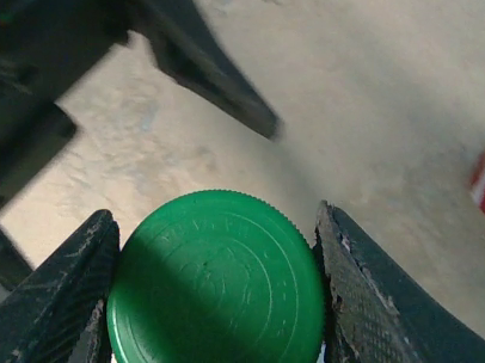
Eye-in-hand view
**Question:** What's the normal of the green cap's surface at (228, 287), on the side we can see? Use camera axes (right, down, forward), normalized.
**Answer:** x=0.01, y=-0.30, z=-0.95

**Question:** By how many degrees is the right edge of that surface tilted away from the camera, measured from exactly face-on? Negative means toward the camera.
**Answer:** -1

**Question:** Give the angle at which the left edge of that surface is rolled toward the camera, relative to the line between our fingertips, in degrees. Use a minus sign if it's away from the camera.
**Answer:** -2

